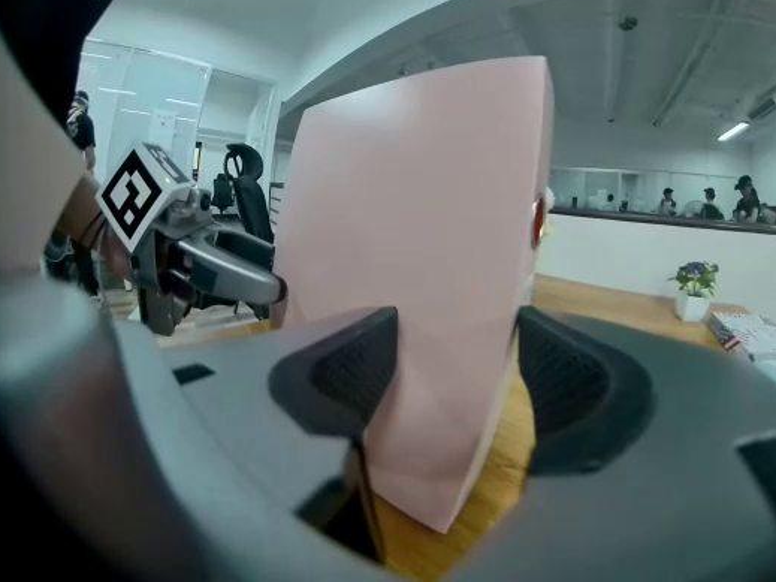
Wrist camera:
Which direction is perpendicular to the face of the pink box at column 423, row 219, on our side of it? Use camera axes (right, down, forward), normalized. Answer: x=-0.66, y=0.15, z=-0.73
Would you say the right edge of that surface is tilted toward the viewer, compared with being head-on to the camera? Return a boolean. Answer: True
